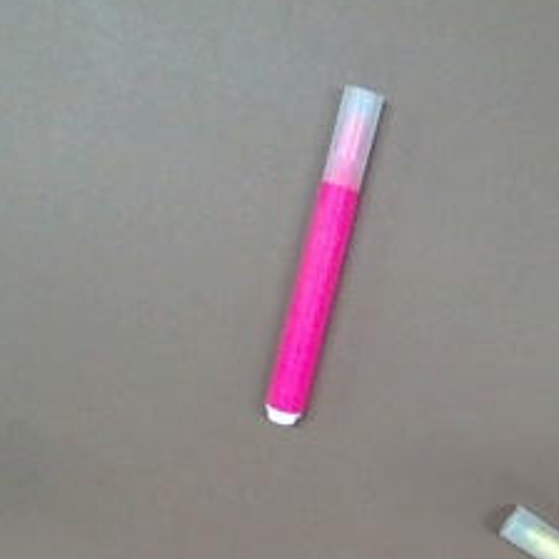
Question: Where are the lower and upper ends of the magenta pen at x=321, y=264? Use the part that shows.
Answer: x=282, y=424 and x=365, y=89

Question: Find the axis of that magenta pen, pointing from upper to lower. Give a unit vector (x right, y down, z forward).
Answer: [-0.25, 0.97, 0.04]

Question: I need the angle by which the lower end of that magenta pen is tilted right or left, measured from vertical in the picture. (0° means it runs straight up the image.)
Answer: 14° left.

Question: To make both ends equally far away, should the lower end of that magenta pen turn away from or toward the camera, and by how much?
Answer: Turn it 1° toward the camera.

